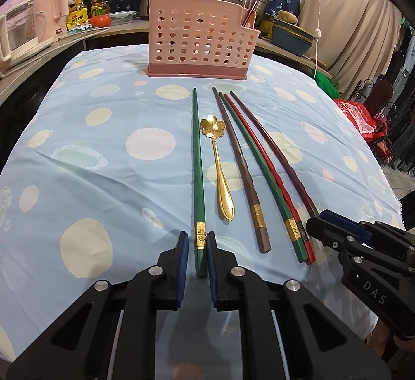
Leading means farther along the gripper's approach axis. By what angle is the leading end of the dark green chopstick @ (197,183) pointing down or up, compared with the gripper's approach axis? up by 43 degrees
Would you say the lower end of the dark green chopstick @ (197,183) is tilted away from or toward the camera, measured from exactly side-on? toward the camera
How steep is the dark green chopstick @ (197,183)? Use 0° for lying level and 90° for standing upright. 1 degree
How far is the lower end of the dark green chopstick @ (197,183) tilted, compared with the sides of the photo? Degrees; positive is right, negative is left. 2
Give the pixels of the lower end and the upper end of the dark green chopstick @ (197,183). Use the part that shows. (201,278) and (193,88)
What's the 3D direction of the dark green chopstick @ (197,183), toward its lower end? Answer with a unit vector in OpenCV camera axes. [0.06, 0.85, -0.52]
